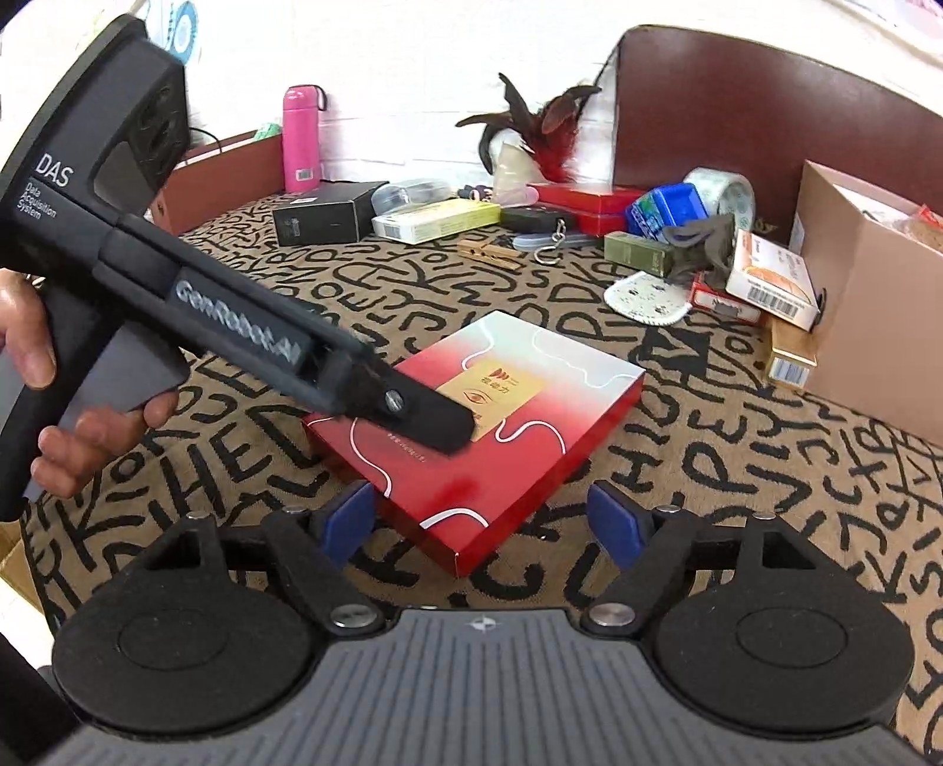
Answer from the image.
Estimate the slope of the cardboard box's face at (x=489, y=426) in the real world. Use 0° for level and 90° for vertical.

1°.

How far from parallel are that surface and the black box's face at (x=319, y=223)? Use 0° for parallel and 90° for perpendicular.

89°.

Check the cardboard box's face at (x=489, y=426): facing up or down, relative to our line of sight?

Up.

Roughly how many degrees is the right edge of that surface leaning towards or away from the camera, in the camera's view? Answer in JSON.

{"direction": "towards", "degrees": 1}

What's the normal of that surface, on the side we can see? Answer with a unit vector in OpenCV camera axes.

(-0.04, -0.80, -0.60)

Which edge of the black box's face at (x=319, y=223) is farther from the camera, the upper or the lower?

The lower edge.

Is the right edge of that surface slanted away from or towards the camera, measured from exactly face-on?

Towards.

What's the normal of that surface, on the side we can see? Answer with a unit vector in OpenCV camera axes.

(-0.18, 0.57, -0.80)

